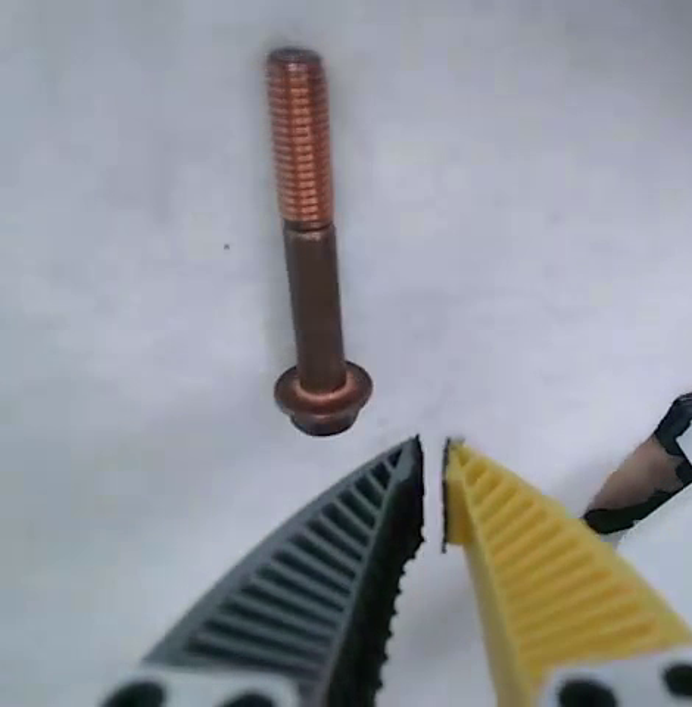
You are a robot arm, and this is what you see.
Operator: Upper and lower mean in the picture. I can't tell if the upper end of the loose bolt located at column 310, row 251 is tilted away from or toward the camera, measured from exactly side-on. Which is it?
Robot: toward
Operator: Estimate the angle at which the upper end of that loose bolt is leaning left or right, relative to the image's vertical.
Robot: 5° left
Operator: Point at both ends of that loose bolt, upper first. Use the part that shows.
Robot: column 294, row 47 and column 325, row 435
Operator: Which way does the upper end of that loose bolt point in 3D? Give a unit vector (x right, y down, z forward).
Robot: [-0.04, -0.84, -0.54]
